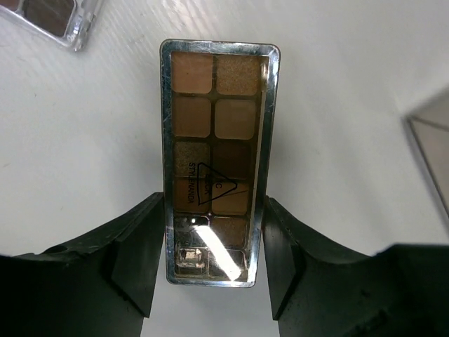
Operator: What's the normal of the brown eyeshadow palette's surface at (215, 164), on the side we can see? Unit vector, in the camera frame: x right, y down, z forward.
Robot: x=0.00, y=0.32, z=-0.95
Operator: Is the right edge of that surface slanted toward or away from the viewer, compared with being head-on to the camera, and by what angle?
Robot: 2 degrees toward the viewer
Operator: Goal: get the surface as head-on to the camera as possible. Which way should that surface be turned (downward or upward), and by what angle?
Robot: Turn it 18 degrees upward
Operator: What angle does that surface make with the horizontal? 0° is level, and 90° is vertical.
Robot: 5 degrees
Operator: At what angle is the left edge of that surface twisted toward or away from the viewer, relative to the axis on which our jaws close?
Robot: 0 degrees
